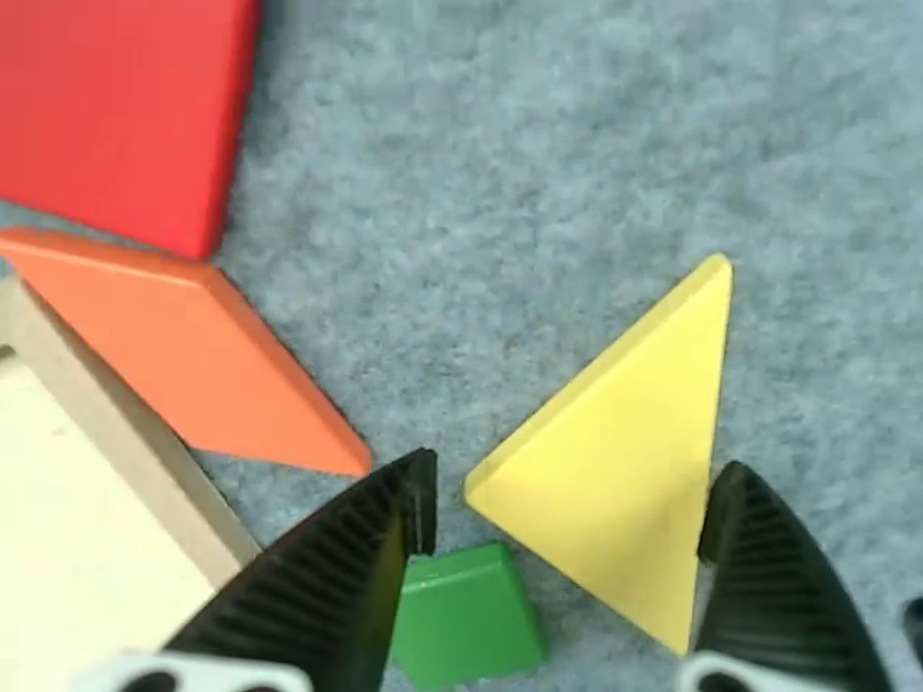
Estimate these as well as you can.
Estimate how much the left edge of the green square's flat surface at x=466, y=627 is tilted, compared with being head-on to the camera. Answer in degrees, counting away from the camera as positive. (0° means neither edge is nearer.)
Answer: 5
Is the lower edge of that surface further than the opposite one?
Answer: yes
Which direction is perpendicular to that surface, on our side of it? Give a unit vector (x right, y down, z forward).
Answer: [-0.07, 0.44, -0.89]
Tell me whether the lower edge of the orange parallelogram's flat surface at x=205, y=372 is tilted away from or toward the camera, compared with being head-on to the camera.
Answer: away from the camera
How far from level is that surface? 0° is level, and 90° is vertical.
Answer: 4°
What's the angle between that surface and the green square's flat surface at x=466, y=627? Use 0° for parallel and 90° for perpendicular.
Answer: 5°
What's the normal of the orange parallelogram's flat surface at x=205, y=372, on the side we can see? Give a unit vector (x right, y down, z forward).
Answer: [-0.07, 0.51, -0.86]
